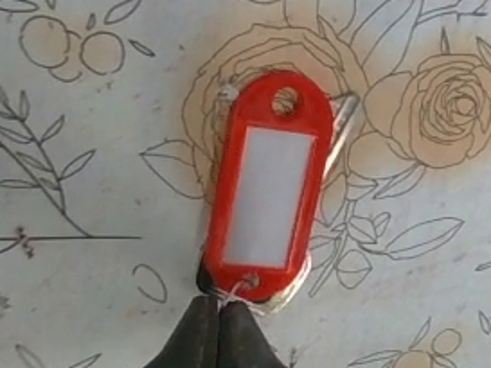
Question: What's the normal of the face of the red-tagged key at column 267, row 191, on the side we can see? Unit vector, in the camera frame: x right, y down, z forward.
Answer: [0.25, 0.30, -0.92]

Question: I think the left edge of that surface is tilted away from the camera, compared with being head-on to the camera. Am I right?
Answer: no

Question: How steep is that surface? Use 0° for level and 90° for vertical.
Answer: 3 degrees

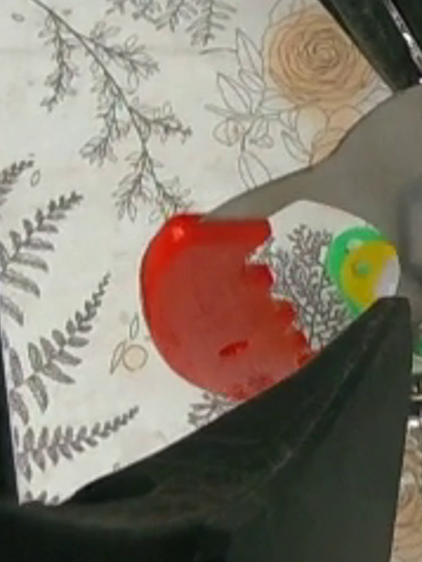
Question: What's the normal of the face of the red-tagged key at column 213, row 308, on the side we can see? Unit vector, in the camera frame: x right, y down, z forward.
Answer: [0.22, 0.69, -0.69]

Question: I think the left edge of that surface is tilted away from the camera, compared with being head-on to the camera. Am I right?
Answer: no

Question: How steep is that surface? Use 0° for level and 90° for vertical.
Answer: 61 degrees

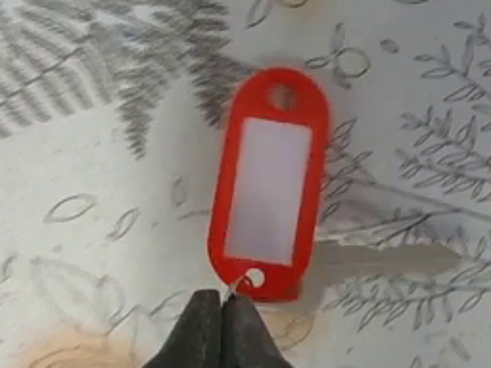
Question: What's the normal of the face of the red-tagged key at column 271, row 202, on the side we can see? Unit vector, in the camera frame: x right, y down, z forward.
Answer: [0.15, -0.02, -0.99]

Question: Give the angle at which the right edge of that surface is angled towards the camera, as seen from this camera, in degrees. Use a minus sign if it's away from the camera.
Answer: -10

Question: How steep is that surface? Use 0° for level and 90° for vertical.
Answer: 23 degrees

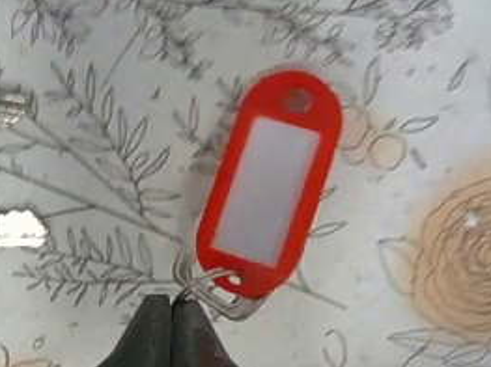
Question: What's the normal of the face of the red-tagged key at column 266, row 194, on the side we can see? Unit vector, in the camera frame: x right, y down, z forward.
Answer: [0.04, 0.18, -0.98]

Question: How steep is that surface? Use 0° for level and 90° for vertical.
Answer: 6 degrees

